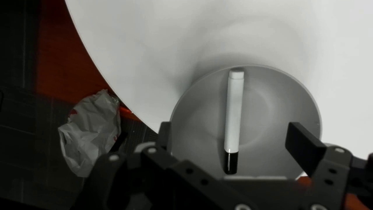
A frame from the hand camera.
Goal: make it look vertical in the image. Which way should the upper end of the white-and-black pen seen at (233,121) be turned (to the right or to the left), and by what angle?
Turn it left by 4°.

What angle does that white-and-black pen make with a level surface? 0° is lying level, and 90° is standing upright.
1°.

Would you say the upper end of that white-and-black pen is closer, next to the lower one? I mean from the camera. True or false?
True.

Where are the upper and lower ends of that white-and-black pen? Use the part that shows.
(237,69) and (229,174)

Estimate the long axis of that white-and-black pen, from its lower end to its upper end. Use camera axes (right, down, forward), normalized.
x=0.00, y=-0.94, z=-0.33

